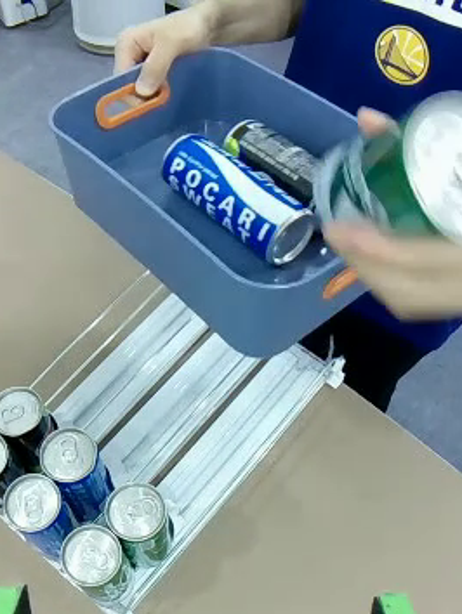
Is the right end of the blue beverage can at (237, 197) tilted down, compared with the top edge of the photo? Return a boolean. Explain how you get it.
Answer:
Ends: right (304, 248); left (168, 149)
Result: true
